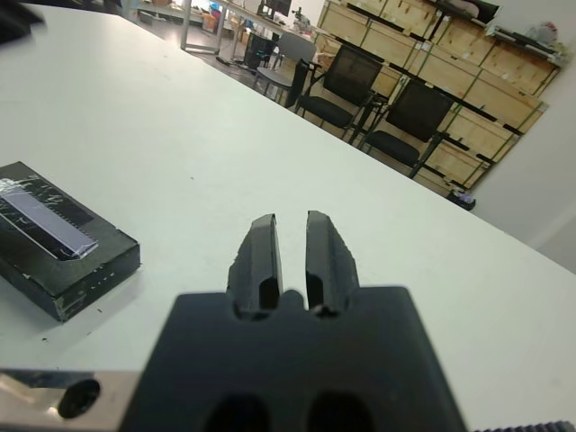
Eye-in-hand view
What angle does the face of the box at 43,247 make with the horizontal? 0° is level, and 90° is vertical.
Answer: 1 degree.
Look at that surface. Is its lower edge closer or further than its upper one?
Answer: Closer.
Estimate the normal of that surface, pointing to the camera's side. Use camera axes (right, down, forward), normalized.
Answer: [0.34, -0.75, -0.56]
